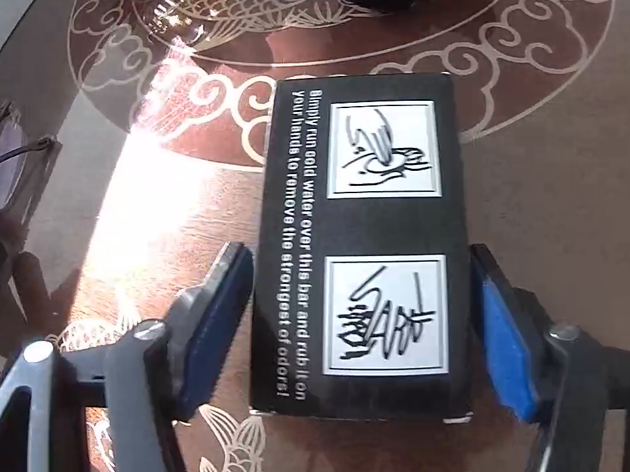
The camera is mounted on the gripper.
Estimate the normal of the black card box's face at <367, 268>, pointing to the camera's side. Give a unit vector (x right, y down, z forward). x=-0.18, y=-0.23, z=-0.96
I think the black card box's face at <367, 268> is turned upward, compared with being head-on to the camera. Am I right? Yes.
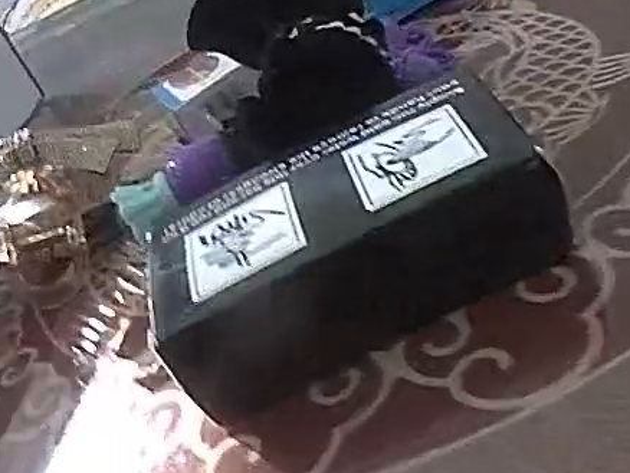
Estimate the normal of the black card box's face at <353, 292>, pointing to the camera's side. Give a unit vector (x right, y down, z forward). x=0.14, y=0.50, z=-0.85
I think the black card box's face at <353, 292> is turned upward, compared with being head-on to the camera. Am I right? No.
